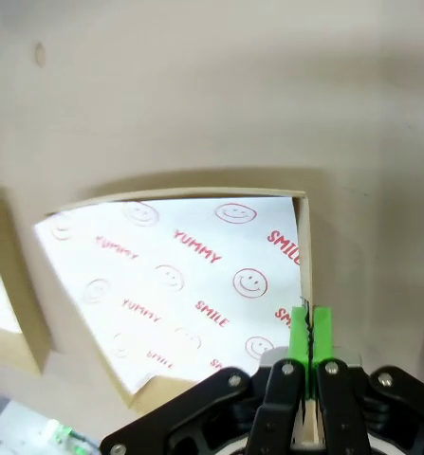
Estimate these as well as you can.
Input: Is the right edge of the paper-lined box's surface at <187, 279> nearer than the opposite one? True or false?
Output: true
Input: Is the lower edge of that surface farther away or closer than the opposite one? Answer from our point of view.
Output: farther away
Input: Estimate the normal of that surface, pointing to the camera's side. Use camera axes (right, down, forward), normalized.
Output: (-0.35, 0.44, -0.83)
